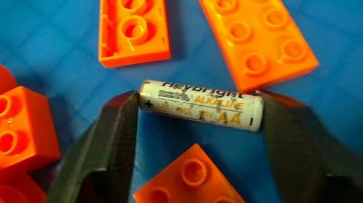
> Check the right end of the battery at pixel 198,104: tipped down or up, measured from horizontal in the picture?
Down.
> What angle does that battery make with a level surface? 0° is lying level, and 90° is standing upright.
0°.
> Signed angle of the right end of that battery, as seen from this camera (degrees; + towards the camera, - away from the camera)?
3
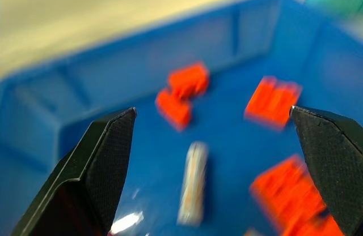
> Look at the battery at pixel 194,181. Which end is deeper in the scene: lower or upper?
The upper end.
